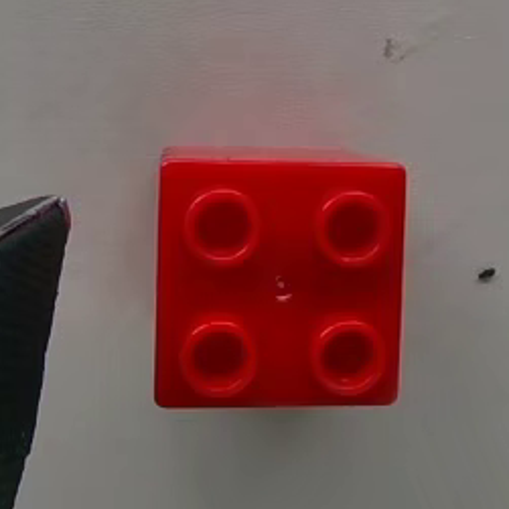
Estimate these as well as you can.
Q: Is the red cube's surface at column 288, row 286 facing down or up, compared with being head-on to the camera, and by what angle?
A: down by 6 degrees
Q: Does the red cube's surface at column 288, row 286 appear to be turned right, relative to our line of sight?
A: yes
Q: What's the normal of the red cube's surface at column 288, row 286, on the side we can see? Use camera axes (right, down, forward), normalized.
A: [0.13, 0.06, -0.99]
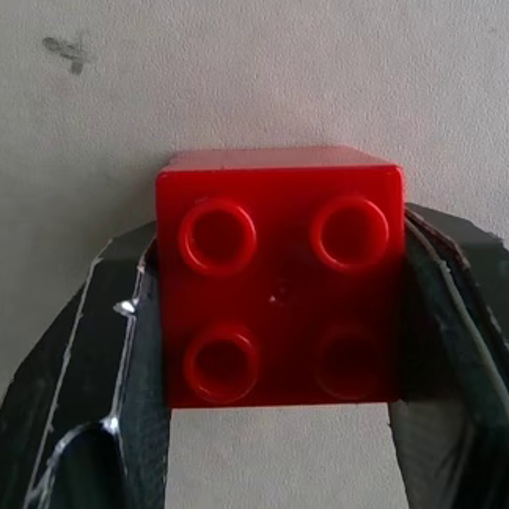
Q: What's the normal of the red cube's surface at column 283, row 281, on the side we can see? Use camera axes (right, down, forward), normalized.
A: [0.03, 0.17, -0.99]
